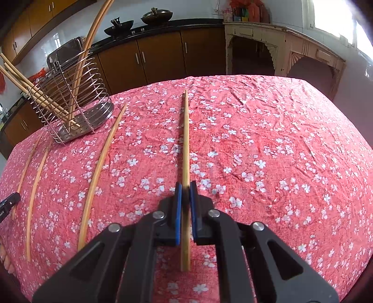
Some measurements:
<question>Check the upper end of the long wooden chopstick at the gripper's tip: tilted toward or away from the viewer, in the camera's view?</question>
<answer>Away from the viewer</answer>
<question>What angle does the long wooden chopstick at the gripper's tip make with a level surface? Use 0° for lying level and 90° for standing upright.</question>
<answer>1 degree</answer>
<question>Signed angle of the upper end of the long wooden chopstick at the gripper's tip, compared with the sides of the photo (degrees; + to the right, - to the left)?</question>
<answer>0</answer>
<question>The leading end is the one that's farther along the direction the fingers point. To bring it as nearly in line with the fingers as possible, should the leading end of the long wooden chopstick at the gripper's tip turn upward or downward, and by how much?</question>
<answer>Turn it downward by 34 degrees</answer>
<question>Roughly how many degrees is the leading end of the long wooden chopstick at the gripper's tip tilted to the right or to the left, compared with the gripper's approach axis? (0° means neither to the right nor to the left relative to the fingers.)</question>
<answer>0 degrees</answer>
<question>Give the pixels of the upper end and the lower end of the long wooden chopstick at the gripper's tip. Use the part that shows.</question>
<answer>186,90 and 186,271</answer>
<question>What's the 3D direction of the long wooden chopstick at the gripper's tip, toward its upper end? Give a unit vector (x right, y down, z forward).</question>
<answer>x=0.00, y=-0.75, z=0.66</answer>
